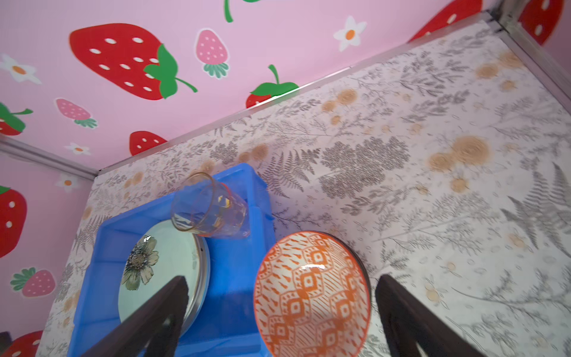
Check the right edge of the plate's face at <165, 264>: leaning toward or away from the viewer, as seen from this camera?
Toward
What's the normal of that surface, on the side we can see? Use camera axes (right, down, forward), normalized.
x=-0.36, y=-0.34, z=-0.87
